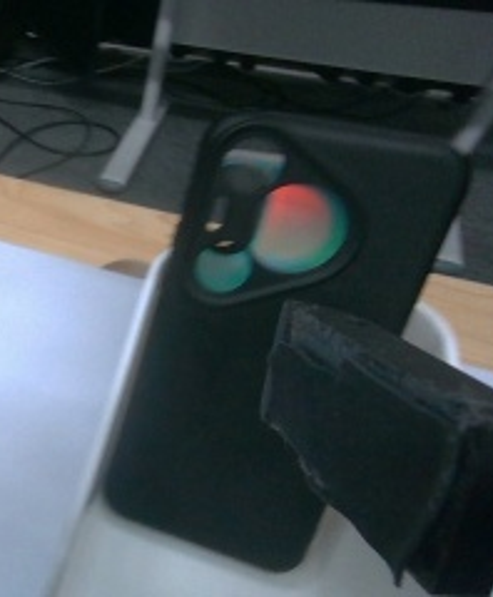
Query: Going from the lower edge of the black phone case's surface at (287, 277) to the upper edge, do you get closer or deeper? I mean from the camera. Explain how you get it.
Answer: Normal (right, down, forward): (0.13, 0.23, -0.96)
Result: Closer
